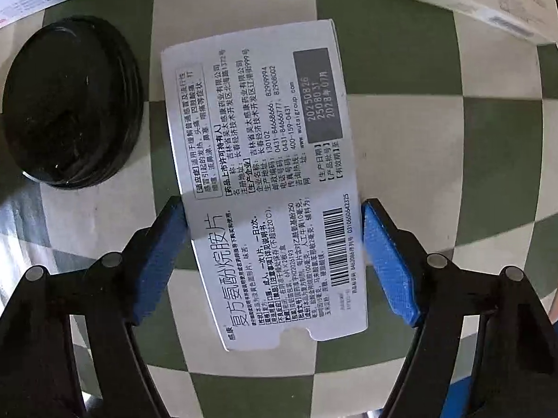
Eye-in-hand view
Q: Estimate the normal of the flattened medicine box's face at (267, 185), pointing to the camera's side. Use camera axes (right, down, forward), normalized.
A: (0.04, 0.28, -0.96)
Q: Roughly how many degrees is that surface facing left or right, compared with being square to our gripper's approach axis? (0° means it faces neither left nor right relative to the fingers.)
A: 1° right.
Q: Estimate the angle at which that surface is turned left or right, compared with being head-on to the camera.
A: 0°.
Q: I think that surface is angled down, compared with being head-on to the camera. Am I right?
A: Yes.
